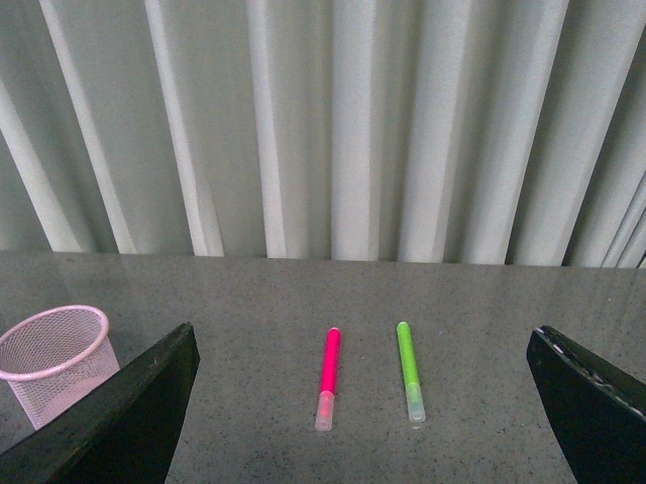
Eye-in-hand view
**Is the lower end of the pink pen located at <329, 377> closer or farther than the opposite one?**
closer

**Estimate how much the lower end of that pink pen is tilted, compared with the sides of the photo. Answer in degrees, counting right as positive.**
-7

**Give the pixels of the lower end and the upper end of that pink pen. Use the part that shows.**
<323, 430> and <334, 327>

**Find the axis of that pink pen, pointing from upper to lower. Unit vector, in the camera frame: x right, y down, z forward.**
(-0.10, 0.51, -0.85)

